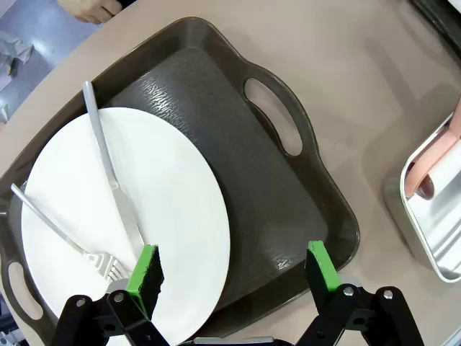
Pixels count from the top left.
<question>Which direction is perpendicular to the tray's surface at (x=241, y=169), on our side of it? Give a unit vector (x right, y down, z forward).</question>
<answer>(-0.11, -0.12, -0.99)</answer>
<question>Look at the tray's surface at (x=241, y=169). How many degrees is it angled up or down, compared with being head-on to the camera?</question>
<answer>8 degrees up</answer>
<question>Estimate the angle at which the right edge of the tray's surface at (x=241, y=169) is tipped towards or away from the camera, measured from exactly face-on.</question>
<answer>4 degrees towards the camera</answer>
